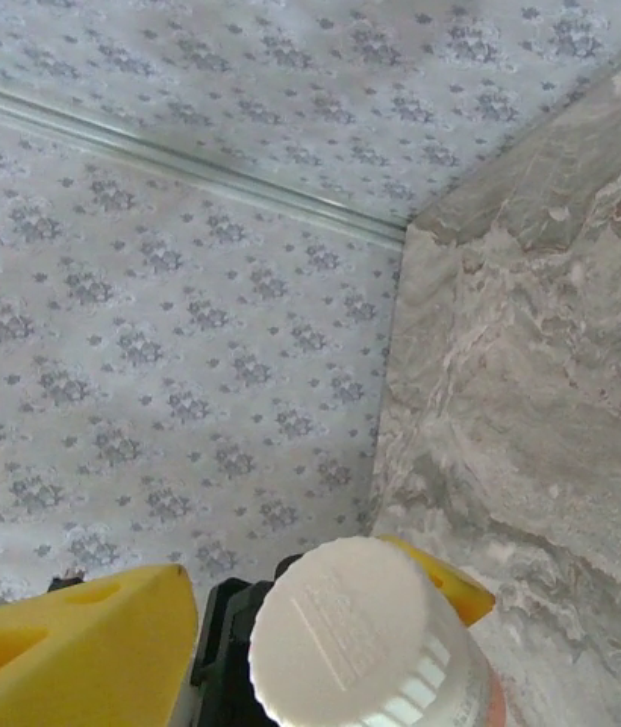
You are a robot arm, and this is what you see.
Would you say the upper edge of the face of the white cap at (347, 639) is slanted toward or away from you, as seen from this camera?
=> Away
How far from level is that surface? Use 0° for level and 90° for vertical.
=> 51°
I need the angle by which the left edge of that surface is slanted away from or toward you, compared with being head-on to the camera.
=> Away by 19°
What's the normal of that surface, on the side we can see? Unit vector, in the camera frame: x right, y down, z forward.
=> x=-0.34, y=-0.66, z=-0.67
